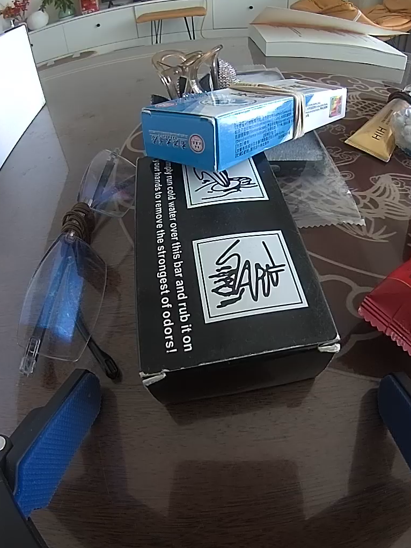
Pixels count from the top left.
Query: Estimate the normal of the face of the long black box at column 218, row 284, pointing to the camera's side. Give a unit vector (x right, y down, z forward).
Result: x=-0.07, y=-0.57, z=-0.82
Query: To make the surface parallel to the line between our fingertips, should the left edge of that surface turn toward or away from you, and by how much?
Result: turn it 1 deg toward me
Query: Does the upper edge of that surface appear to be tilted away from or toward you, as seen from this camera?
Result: away
